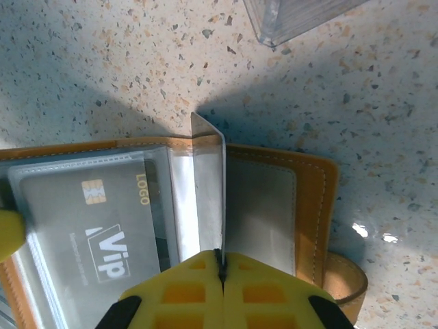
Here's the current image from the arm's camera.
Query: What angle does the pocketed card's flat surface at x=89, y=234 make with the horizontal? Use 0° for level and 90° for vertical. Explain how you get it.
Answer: Normal (right, down, forward): [0.30, 0.27, -0.91]
Up: [-0.42, 0.31, -0.85]
Result: 43 degrees
